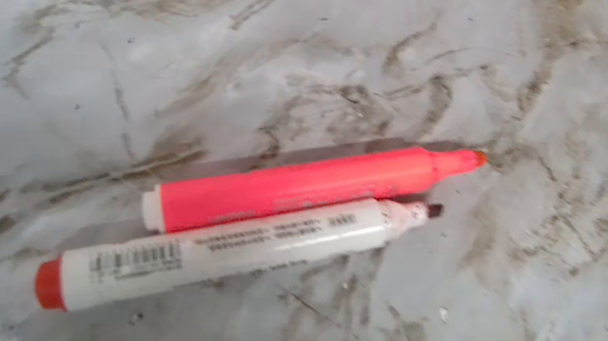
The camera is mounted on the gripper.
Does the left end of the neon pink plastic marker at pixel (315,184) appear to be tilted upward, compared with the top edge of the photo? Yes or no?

No.

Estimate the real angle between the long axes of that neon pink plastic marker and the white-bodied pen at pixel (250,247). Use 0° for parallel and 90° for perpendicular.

1°.

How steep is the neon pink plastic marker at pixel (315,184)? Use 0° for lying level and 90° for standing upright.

0°.

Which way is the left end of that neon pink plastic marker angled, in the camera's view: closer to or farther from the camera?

Closer.

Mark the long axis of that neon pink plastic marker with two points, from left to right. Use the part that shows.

(141,211) and (486,159)

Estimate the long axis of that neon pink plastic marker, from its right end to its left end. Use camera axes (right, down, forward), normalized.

x=-0.97, y=0.13, z=-0.22

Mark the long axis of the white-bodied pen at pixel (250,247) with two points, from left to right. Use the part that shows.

(35,290) and (441,210)

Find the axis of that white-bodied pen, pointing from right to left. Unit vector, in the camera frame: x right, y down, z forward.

x=-0.96, y=0.14, z=-0.23

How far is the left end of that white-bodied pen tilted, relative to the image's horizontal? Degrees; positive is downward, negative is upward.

11

